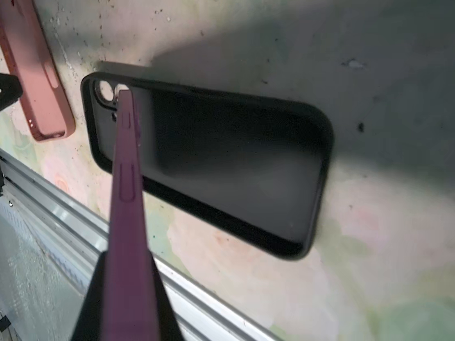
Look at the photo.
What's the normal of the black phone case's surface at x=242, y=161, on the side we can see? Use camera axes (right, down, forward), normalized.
x=-0.40, y=0.47, z=-0.79

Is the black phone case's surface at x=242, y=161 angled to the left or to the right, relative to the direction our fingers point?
To the left

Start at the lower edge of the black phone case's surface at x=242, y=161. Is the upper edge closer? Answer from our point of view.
Yes

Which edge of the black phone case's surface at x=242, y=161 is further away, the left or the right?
The left edge

